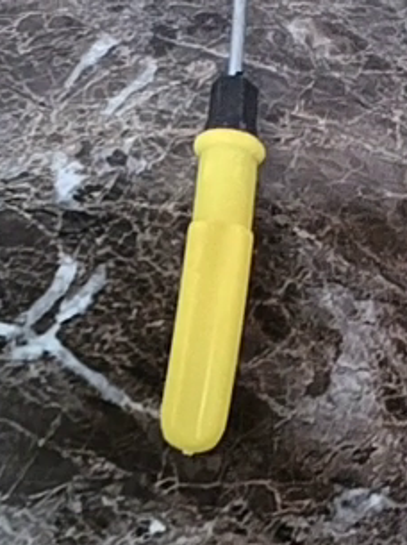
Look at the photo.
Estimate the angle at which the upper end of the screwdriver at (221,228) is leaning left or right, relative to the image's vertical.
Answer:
right by 7°
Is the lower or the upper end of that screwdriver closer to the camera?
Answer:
the lower end
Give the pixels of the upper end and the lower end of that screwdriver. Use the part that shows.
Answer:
(239,0) and (185,454)
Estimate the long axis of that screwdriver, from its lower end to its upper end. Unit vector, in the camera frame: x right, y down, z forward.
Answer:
(0.15, -0.95, 0.27)
